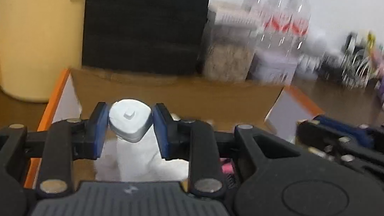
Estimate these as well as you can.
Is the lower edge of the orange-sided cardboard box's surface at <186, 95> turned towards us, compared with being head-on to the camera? No
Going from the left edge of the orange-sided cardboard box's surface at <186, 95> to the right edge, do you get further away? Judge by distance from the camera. Yes
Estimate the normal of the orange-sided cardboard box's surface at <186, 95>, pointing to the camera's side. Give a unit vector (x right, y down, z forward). (0.25, 0.57, -0.78)
